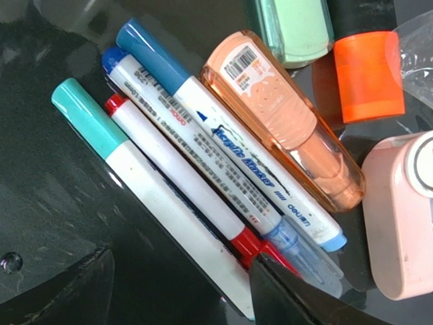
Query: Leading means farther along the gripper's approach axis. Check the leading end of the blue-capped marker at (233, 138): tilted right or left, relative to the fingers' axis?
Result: Left
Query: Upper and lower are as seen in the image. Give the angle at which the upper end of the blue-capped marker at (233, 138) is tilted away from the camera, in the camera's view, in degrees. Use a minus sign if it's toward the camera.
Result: -6
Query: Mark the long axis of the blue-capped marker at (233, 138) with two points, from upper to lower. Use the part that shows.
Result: (123, 25) and (340, 249)
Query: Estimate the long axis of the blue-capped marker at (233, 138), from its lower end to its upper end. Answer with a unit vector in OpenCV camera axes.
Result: x=-0.70, y=-0.71, z=-0.10
